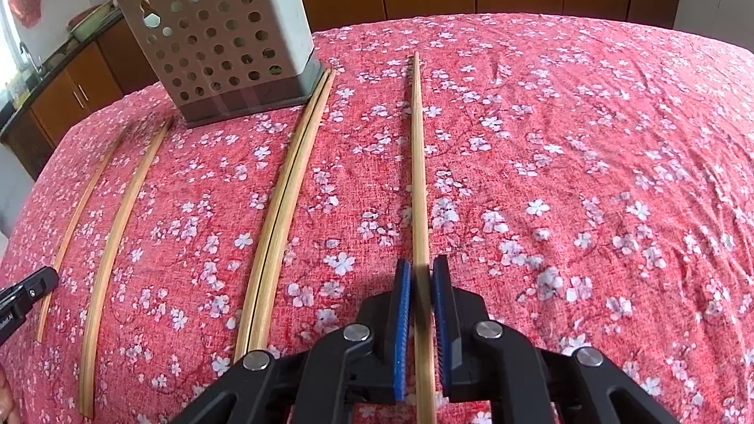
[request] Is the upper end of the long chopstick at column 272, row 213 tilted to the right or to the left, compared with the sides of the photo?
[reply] right
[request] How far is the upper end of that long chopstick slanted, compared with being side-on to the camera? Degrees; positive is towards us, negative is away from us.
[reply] -37
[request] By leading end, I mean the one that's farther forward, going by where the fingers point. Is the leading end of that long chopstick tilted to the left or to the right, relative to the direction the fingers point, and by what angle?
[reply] 0 deg
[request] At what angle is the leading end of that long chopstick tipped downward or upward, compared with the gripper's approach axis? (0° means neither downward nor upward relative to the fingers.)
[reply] up by 37 deg
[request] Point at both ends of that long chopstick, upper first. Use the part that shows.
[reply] column 325, row 70 and column 239, row 362
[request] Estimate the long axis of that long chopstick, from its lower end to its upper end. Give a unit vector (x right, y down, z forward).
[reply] (0.08, -0.83, 0.55)
